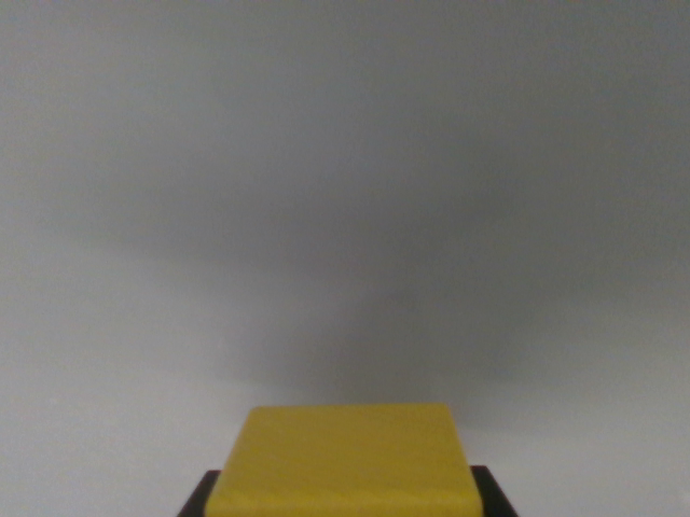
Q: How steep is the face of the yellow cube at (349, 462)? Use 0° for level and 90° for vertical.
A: 85 deg.
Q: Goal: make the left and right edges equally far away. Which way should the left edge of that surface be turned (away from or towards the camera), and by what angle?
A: Turn it towards the camera by 1 deg.
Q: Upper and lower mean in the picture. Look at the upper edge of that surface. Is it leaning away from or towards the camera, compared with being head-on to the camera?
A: Away from the camera.
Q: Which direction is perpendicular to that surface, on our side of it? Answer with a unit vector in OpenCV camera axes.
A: [-0.01, -0.97, -0.22]
